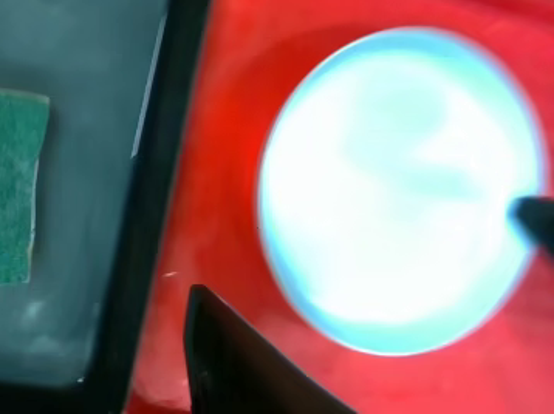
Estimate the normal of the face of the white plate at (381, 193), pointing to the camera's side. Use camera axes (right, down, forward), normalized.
[0.53, 0.14, -0.84]
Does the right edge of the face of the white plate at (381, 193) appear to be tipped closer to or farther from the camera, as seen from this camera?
farther
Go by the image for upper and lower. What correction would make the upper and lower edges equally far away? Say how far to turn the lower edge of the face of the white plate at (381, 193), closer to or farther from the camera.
turn it closer to the camera by 9°
